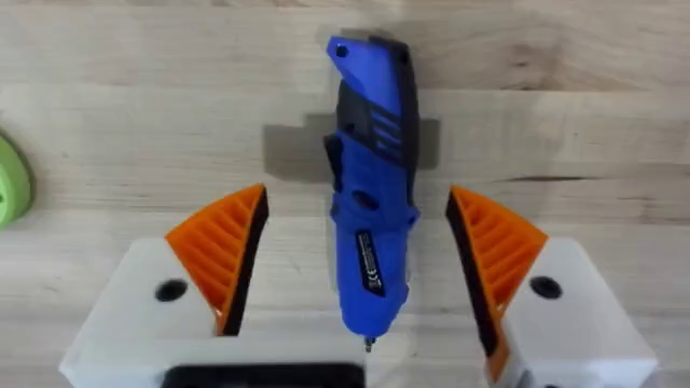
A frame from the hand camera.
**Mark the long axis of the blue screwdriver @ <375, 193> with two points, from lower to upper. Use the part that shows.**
<368, 351> and <382, 36>

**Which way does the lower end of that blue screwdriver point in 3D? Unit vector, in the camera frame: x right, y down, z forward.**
(-0.01, 0.92, 0.38)

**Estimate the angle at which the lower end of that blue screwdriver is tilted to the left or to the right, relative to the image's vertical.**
2° left.

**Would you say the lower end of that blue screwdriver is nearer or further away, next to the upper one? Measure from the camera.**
Further away.

